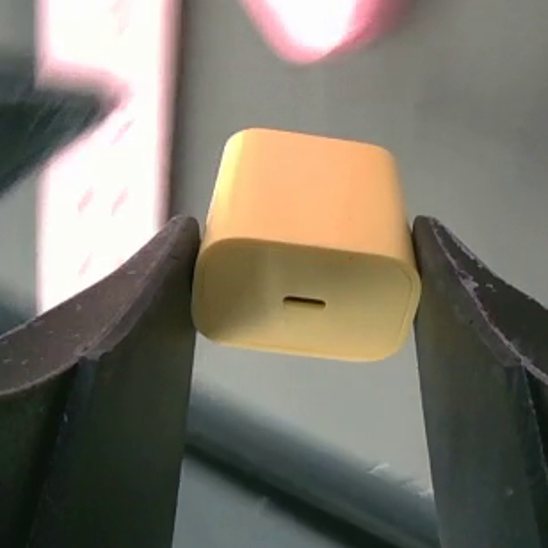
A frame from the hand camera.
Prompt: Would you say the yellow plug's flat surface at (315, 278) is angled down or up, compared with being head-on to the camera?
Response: Down.

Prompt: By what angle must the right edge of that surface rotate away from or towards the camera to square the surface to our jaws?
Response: Turn it 1° towards the camera.

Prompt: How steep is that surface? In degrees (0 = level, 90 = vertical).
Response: 38°.

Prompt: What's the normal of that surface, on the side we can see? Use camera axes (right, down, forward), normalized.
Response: x=-0.04, y=0.55, z=-0.83

